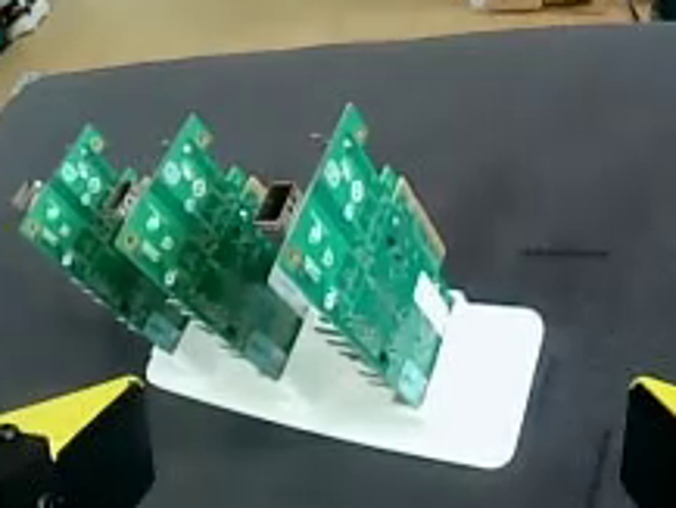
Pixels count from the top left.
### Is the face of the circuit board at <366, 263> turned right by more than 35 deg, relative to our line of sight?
yes

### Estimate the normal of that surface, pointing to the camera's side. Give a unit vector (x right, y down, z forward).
(0.82, 0.06, -0.56)

